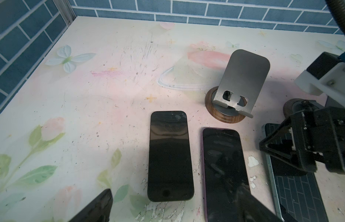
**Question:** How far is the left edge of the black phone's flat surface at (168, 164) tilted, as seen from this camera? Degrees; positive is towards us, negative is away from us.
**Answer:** 3

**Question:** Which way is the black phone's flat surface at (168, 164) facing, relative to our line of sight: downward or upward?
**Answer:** Up

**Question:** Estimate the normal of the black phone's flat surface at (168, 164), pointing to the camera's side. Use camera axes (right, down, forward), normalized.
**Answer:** (0.08, -0.55, -0.83)

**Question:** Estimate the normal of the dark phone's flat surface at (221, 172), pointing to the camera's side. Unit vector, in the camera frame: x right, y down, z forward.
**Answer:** (0.02, -0.55, -0.84)

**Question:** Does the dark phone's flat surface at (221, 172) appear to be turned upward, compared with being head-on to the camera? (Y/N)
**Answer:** Y

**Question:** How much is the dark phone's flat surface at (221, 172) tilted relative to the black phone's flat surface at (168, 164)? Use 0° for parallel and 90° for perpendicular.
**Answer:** 4 deg

